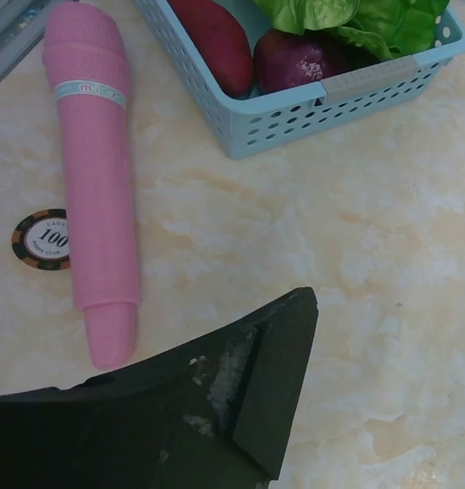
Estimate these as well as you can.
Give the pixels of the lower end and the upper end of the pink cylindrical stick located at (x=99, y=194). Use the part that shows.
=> (x=118, y=368) and (x=78, y=2)
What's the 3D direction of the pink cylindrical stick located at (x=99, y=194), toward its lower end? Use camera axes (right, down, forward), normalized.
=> [0.14, 0.96, -0.26]
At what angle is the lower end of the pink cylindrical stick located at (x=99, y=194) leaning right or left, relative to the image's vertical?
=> 6 degrees right
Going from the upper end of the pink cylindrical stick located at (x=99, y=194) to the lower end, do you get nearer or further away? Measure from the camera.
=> nearer
